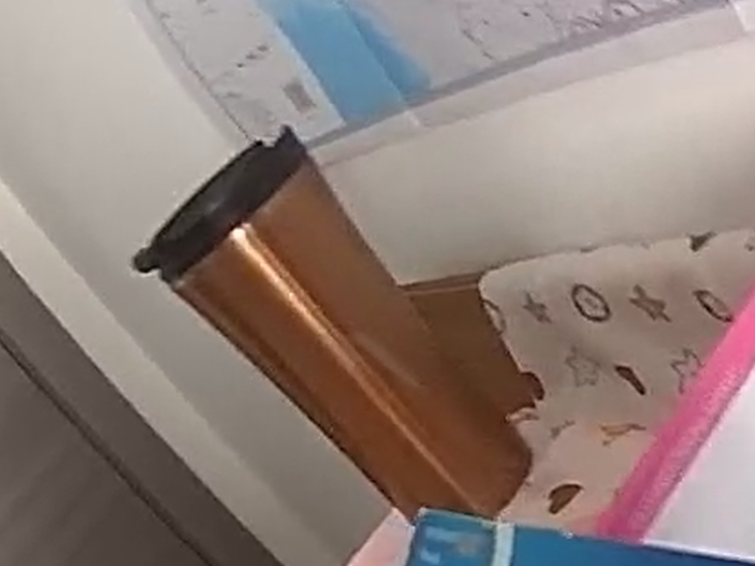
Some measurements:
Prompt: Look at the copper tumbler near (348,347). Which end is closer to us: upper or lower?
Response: Upper.

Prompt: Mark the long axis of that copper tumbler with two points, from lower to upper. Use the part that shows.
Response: (497,510) and (204,181)

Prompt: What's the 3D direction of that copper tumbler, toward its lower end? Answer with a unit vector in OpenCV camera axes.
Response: [0.62, 0.72, 0.32]

